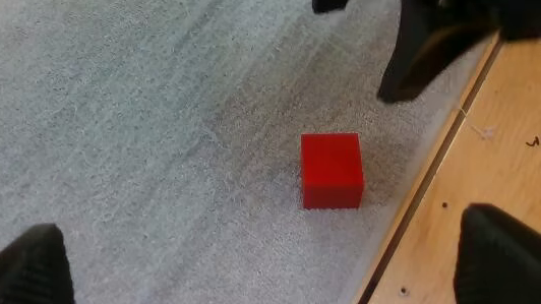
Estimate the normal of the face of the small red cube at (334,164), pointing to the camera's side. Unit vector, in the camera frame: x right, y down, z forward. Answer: x=-0.02, y=-0.43, z=-0.90
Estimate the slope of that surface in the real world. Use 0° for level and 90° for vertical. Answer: 1°
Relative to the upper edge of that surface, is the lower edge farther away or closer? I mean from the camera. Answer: Closer
